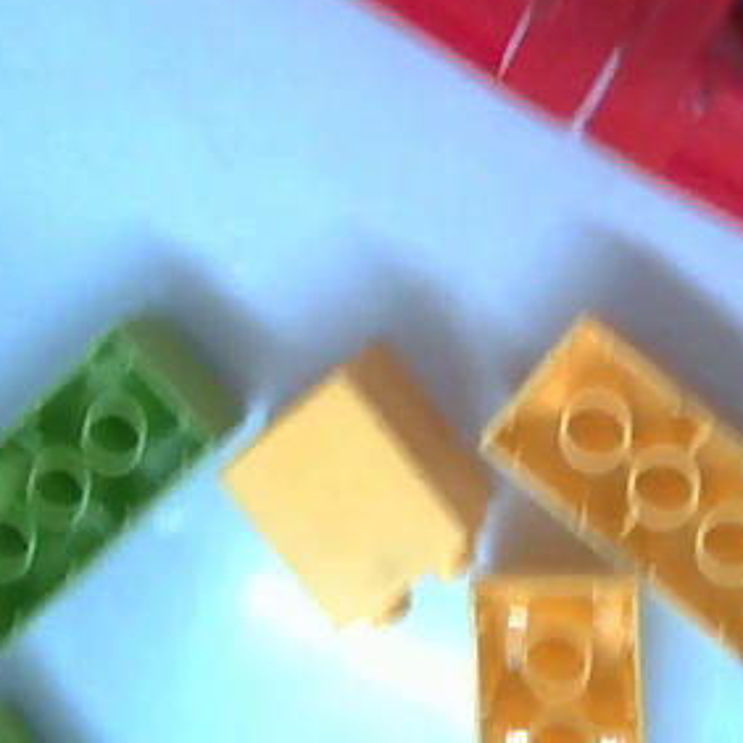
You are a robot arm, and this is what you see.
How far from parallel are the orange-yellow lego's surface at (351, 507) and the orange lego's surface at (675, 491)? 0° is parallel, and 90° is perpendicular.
2°
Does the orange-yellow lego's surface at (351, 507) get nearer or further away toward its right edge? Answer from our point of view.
Nearer
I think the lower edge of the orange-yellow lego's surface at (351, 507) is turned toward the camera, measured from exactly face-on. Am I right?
No
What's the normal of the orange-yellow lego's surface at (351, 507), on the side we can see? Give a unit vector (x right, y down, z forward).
[-0.21, 0.22, -0.95]
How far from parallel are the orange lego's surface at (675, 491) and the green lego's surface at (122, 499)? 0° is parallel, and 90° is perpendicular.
1°
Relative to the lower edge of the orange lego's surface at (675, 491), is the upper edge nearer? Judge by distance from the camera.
Yes
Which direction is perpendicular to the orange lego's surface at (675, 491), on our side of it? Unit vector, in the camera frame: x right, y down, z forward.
[-0.21, 0.19, -0.96]
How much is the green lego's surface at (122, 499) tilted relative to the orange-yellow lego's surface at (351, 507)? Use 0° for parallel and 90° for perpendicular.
3°
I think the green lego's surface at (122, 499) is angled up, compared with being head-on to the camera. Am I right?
No
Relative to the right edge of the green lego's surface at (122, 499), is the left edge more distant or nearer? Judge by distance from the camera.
More distant
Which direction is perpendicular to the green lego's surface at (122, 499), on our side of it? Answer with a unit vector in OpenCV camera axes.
[-0.20, 0.16, -0.97]
